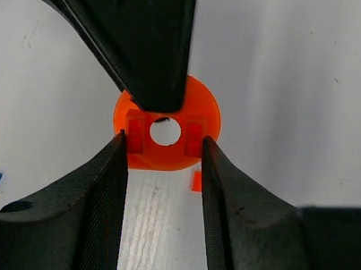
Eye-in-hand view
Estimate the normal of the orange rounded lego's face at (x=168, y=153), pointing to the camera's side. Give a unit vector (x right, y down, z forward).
(0.08, 0.43, -0.90)

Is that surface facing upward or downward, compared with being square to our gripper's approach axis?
Upward

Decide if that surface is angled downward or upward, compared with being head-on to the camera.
Downward

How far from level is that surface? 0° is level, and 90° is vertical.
33°

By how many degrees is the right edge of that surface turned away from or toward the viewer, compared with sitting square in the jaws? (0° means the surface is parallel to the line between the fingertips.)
Away from the viewer by 5°

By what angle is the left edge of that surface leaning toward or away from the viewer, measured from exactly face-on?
Toward the viewer by 3°

